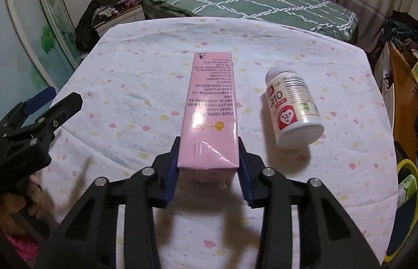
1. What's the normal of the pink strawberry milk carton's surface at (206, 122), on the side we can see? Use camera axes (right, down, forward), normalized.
(-0.05, -0.45, -0.89)
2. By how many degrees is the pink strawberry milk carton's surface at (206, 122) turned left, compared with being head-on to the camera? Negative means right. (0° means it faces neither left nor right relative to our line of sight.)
4
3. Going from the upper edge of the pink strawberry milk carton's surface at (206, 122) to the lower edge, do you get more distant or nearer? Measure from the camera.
Nearer.
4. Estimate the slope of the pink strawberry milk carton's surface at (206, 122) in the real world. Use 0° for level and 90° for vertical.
2 degrees.
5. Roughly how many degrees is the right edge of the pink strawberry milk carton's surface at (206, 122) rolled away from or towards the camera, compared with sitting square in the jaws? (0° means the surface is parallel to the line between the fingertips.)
3 degrees towards the camera.
